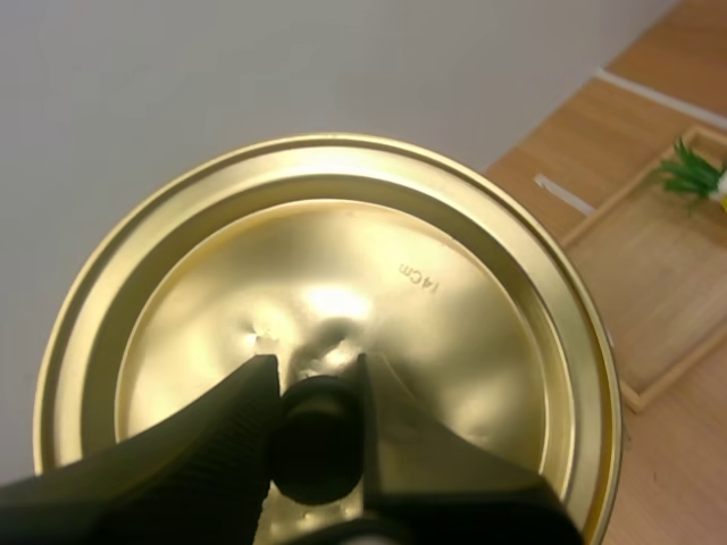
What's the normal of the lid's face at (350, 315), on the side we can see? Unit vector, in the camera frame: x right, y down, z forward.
[0.03, -0.05, -1.00]
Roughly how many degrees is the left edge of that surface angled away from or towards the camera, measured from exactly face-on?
0°.
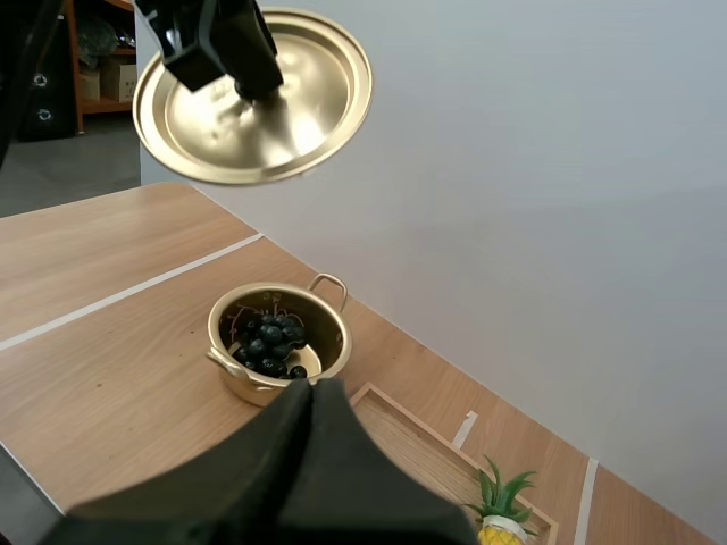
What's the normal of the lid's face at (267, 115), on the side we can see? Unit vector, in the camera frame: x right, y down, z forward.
[-0.03, -0.38, -0.92]
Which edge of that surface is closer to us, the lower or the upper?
Lower.
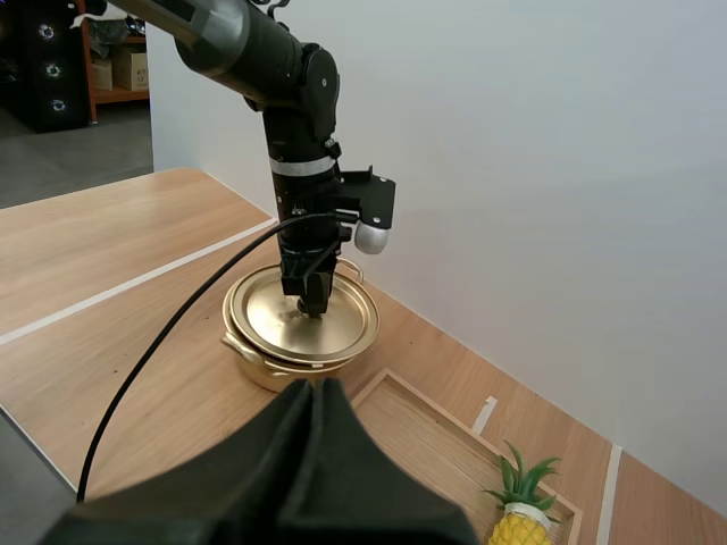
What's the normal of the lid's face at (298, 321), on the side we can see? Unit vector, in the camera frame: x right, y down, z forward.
[0.25, -0.78, -0.58]
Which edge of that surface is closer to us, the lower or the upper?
Lower.
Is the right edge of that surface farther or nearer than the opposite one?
Farther.
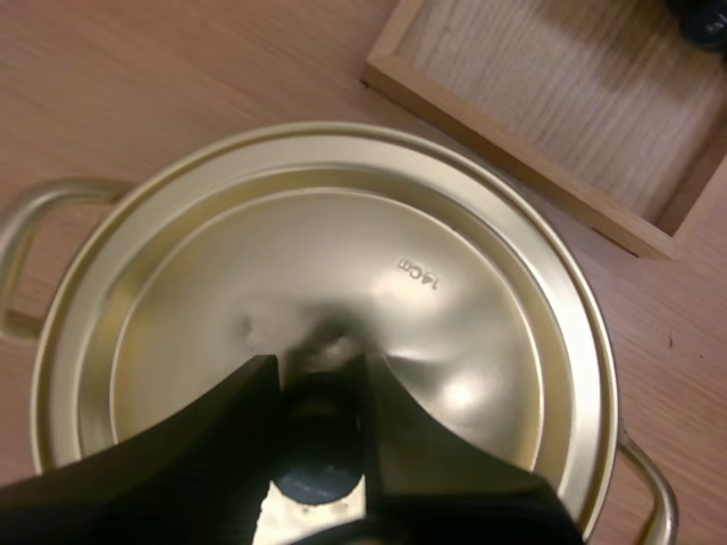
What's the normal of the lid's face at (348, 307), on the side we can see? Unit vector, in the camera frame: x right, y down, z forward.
[0.00, 0.06, -1.00]
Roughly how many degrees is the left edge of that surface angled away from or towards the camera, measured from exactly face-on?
2° away.
